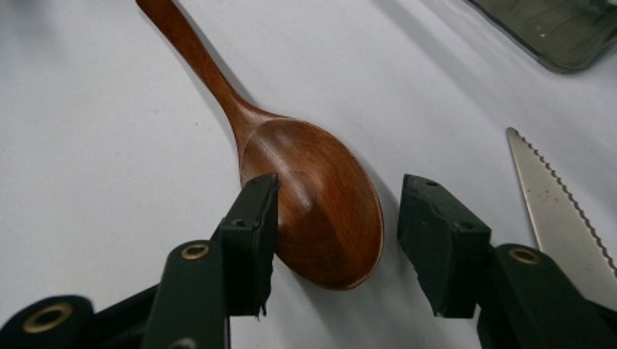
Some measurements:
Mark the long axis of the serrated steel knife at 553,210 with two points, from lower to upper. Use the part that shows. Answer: 611,310 and 508,128
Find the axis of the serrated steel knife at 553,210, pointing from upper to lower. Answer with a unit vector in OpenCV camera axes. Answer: (0.20, 0.89, -0.41)
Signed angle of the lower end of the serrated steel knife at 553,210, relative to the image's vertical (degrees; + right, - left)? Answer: 30
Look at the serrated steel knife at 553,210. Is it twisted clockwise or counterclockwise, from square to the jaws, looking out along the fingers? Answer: counterclockwise
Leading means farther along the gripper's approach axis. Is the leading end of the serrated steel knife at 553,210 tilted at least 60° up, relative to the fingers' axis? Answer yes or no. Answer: no
